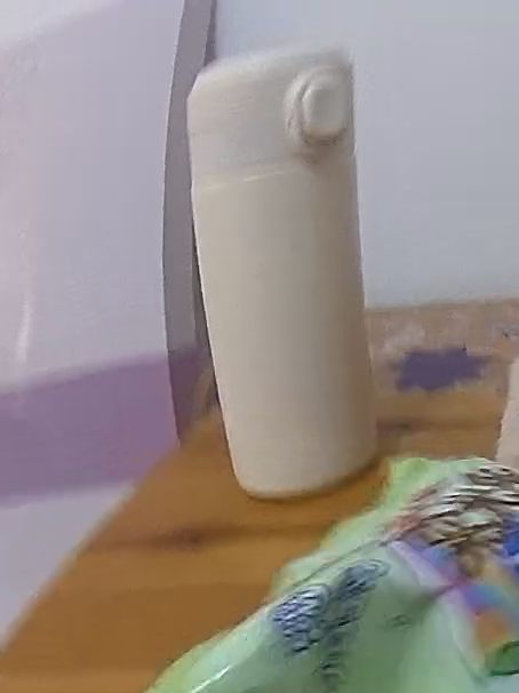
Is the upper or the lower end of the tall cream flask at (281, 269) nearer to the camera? Upper
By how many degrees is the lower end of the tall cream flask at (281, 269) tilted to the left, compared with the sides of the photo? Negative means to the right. -5
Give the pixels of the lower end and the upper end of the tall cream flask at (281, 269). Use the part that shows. (311, 491) and (273, 50)
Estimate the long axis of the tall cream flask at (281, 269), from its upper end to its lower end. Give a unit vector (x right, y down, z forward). x=0.18, y=0.94, z=0.28
